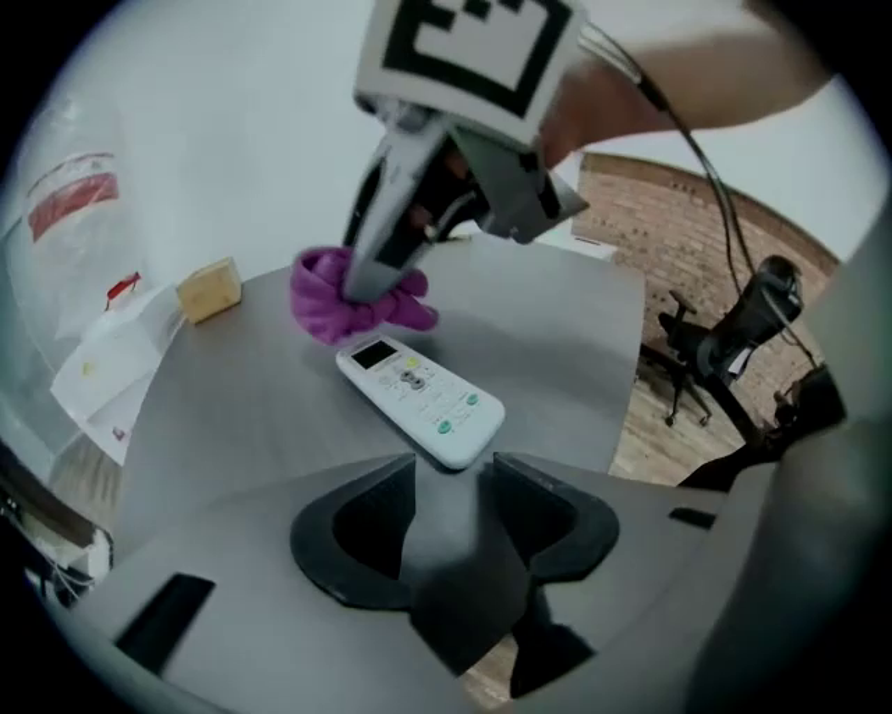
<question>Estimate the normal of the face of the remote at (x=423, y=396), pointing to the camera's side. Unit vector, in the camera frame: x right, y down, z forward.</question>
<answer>x=-0.03, y=-0.73, z=-0.68</answer>
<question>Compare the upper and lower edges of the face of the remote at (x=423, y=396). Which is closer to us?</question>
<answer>lower</answer>
